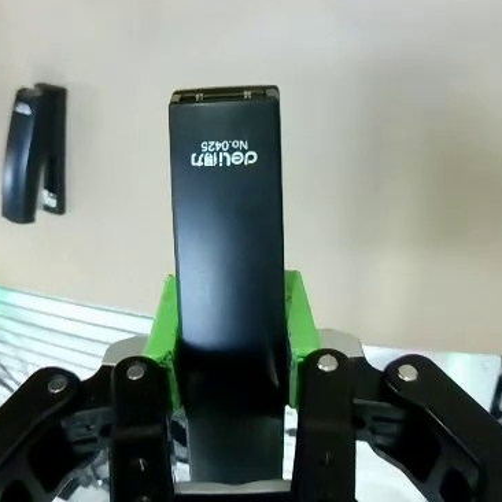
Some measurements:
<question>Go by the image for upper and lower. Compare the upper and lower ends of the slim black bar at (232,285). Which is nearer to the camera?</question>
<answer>Upper.</answer>
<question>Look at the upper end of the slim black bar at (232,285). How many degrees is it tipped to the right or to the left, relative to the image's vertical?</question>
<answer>Left by 1 deg.</answer>
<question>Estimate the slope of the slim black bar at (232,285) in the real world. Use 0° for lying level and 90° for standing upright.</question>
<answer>16 deg.</answer>
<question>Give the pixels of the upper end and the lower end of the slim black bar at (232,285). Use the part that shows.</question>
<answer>(227,87) and (234,482)</answer>
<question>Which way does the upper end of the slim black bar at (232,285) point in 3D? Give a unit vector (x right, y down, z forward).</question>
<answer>[-0.02, -0.99, -0.16]</answer>
